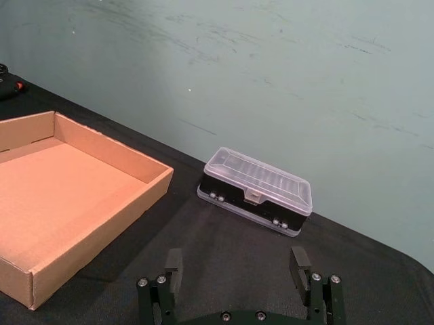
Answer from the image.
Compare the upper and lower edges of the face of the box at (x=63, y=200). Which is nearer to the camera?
The lower edge.
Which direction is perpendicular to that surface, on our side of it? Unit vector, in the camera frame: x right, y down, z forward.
(0.32, -0.84, -0.44)
